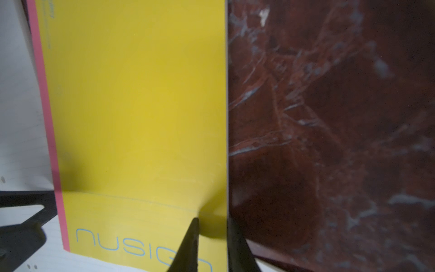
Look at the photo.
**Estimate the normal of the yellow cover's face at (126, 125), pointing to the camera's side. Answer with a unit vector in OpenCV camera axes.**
(-0.22, 0.17, -0.96)

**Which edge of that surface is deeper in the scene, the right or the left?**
the left edge

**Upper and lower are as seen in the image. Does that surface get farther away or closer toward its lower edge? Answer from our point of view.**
farther away

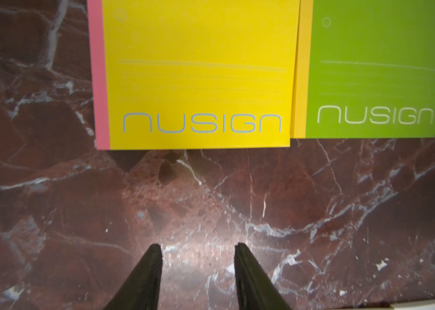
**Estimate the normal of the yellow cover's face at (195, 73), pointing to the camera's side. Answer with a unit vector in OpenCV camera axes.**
(0.25, 0.10, -0.96)

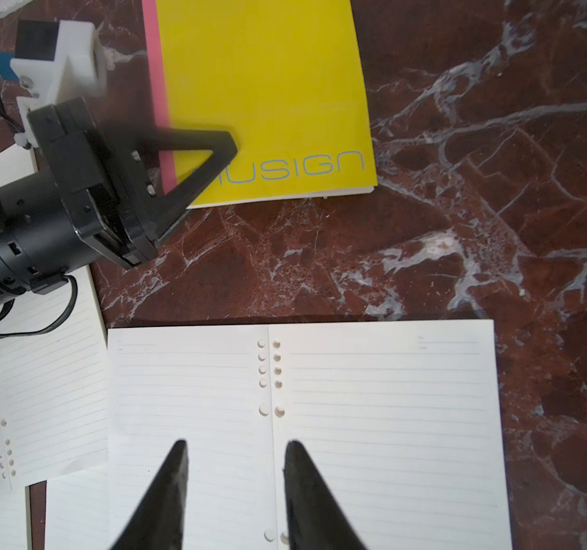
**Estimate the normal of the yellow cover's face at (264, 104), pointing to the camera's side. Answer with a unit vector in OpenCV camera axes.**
(0.21, -0.08, -0.97)

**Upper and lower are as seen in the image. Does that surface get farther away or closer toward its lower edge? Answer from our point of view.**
closer

